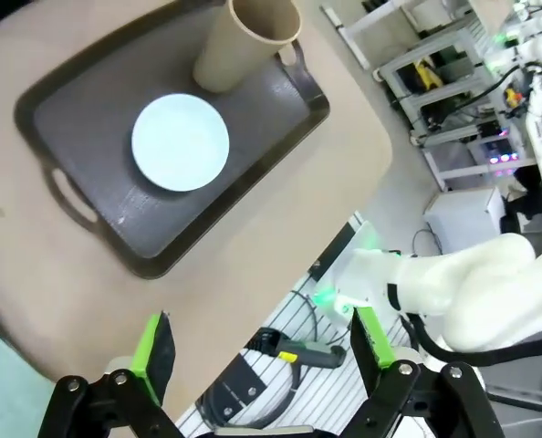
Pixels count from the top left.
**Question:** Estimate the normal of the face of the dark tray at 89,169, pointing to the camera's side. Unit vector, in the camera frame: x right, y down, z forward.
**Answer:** (0.48, -0.06, -0.88)

